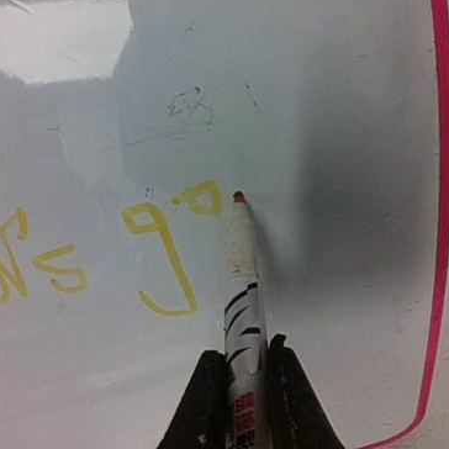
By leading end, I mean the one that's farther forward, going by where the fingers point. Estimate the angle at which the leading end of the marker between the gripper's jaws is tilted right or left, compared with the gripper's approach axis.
1° left.
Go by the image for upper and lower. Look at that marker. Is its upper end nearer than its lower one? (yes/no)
No.
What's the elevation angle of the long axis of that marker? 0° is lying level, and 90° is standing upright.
29°.
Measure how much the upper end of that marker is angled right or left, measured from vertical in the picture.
1° left.
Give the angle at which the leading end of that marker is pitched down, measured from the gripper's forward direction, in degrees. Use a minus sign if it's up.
1
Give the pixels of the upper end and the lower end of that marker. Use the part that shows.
column 242, row 191 and column 247, row 448
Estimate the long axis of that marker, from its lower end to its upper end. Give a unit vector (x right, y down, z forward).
(0.03, -0.57, 0.82)
